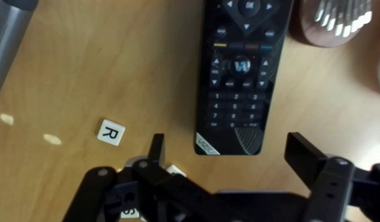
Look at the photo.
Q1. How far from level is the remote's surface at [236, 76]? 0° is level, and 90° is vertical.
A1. 3°.

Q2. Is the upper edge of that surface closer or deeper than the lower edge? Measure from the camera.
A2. Closer.

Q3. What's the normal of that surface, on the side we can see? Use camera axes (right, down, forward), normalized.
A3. x=0.05, y=0.38, z=-0.92

